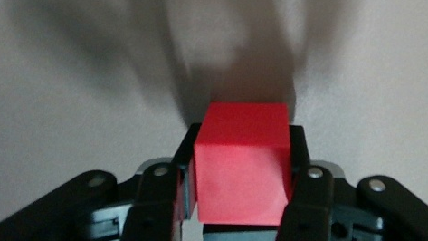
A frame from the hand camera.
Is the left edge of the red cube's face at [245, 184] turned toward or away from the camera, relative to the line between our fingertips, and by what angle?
0 deg

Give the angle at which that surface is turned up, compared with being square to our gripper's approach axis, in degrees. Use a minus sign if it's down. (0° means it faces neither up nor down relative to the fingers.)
-4

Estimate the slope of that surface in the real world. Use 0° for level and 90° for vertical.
14 deg

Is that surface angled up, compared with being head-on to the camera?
no

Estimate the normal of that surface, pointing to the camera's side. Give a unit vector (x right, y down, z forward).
[-0.14, 0.40, -0.91]

